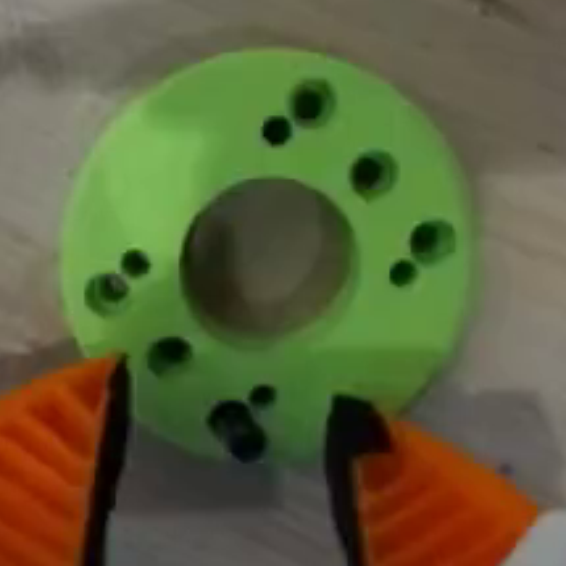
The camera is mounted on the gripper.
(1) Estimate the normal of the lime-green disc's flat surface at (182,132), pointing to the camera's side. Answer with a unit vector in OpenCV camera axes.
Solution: x=0.10, y=0.17, z=-0.98
